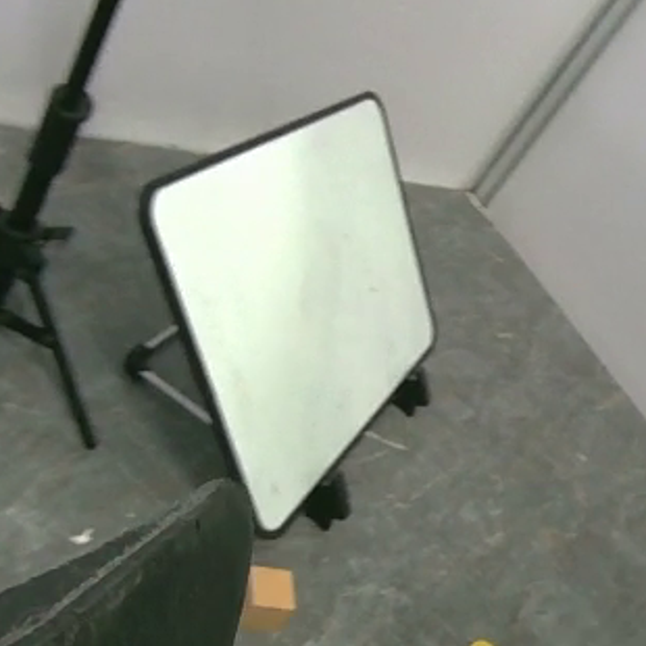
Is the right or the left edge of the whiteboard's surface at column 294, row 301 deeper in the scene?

the right edge

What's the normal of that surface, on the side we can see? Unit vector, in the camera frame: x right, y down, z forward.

x=0.86, y=-0.08, z=-0.50

